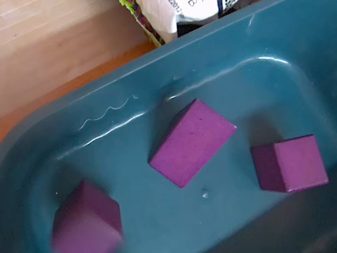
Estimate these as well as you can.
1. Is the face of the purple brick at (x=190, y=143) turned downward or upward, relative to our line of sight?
Downward
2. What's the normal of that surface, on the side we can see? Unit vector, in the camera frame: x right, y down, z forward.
[-0.19, 0.43, -0.88]
